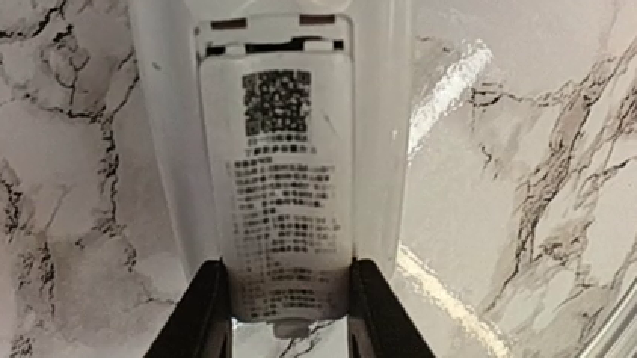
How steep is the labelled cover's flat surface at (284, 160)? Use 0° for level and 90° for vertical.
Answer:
20°.
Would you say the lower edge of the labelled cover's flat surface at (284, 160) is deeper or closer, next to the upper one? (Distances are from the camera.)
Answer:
Deeper.
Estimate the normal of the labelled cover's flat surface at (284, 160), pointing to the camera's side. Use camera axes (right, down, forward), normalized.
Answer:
(0.05, 0.50, -0.86)
